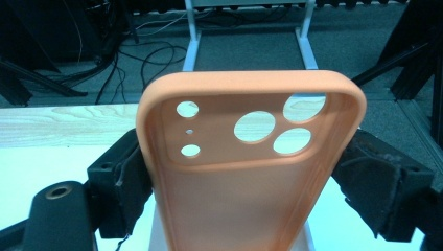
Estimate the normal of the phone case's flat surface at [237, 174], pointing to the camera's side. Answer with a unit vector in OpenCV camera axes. (0.09, 0.55, -0.83)
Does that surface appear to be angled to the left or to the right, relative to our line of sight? right
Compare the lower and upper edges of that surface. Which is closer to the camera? upper
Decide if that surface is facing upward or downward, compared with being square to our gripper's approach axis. down
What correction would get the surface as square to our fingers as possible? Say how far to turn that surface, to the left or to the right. turn it left by 5°
